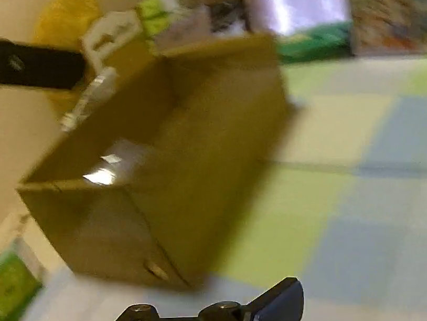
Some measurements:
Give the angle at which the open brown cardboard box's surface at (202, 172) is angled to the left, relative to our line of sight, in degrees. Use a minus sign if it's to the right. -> -54
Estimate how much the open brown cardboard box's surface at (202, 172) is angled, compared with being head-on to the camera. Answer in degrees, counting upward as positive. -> 2
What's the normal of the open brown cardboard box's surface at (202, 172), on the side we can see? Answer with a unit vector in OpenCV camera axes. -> (0.83, -0.03, -0.56)
